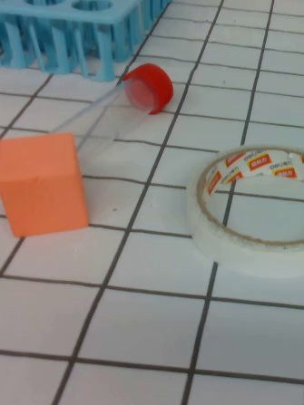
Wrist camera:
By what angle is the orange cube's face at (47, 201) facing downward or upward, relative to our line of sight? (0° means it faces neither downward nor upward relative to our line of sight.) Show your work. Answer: Normal (right, down, forward): x=0.09, y=0.65, z=-0.76
Result: 41 degrees down.
